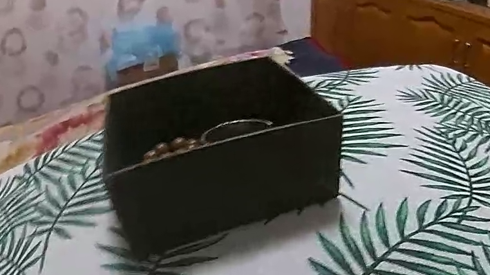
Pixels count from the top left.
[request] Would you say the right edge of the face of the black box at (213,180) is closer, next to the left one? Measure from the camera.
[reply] no
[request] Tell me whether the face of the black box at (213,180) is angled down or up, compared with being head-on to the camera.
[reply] down
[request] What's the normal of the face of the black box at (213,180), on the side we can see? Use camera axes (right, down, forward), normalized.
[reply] [0.29, 0.44, -0.85]
